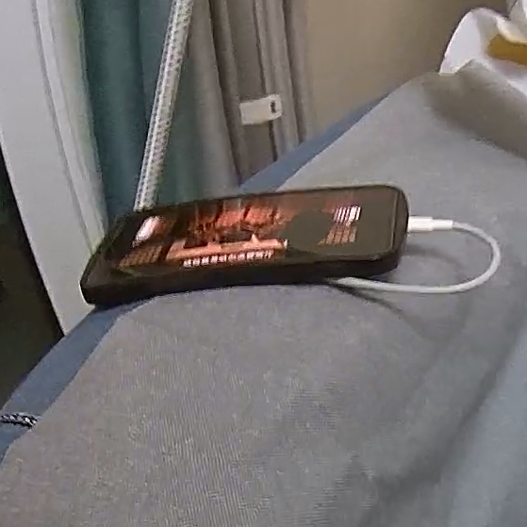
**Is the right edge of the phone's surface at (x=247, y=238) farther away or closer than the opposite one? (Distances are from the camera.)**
closer

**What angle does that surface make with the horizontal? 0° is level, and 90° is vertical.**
7 degrees

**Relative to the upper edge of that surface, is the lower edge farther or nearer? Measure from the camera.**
nearer

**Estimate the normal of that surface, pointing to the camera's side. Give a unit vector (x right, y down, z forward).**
(-0.15, -0.84, -0.52)

